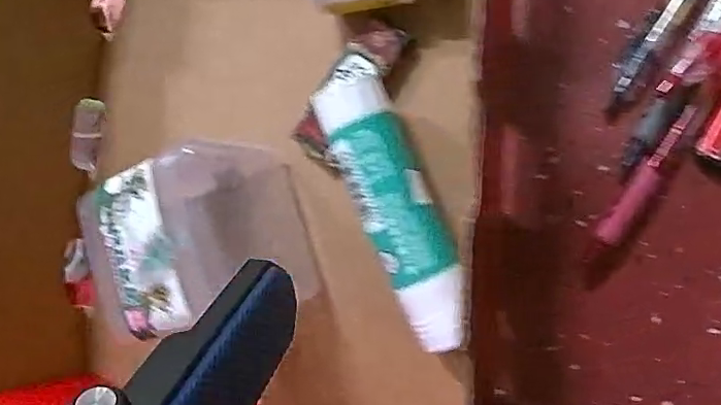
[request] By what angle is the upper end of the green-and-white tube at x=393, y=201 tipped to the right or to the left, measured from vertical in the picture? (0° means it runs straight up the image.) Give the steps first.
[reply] Ends: upper x=332, y=50; lower x=462, y=348
Result: 24 deg left
